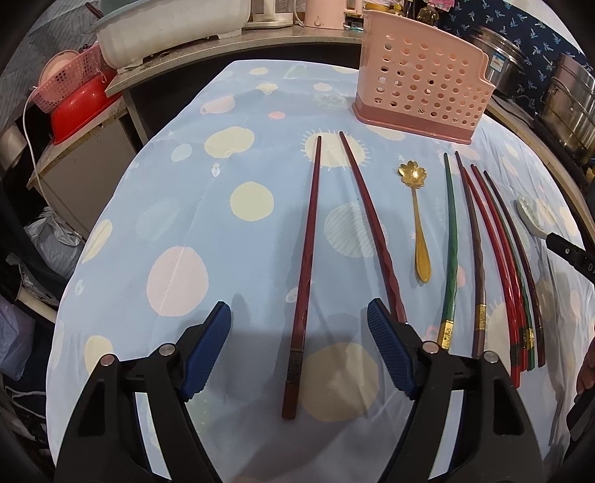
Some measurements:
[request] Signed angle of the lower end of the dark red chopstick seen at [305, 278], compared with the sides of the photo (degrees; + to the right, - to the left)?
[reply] -6
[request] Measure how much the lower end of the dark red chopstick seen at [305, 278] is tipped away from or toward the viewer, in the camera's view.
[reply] 36° toward the viewer.
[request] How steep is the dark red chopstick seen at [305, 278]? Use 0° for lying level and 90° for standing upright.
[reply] 1°.
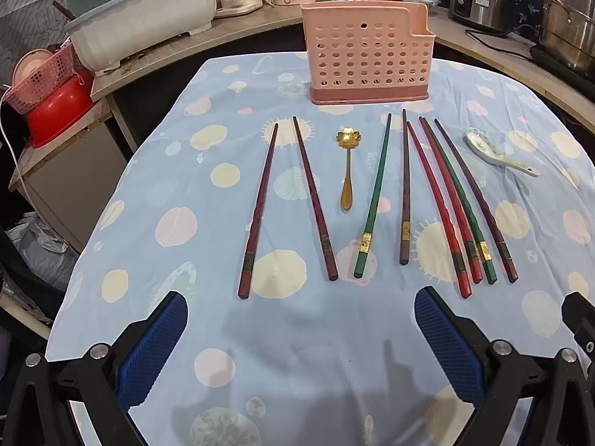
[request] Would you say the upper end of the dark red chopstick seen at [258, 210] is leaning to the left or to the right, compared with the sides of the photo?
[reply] To the right.
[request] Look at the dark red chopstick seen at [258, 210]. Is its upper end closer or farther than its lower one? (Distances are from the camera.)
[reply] Farther.
